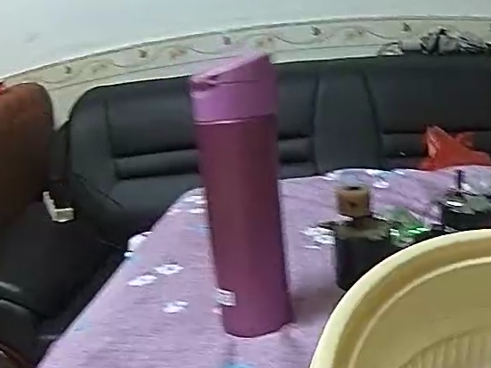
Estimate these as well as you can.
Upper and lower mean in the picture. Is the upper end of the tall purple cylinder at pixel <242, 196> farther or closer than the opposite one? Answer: Closer.
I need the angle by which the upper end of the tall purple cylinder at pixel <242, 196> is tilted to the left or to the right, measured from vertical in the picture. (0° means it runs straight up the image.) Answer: 7° left.
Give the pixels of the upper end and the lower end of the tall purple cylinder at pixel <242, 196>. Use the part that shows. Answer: <227, 57> and <263, 335>
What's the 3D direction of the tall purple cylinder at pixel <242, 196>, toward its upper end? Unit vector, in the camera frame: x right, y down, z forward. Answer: (-0.13, -0.98, -0.16)
